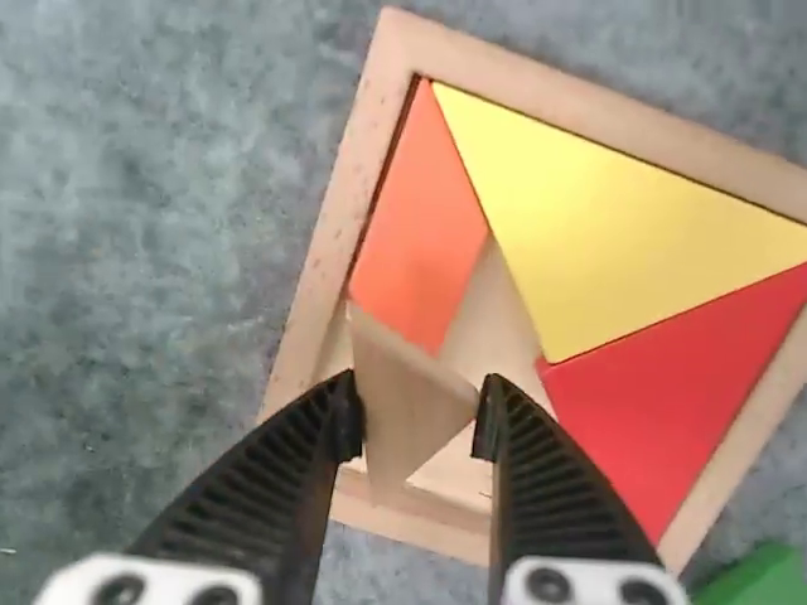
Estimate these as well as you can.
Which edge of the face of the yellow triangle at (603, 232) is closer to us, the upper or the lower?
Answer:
the upper edge
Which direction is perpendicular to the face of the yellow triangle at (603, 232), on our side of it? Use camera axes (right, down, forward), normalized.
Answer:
x=-0.09, y=0.25, z=-0.96
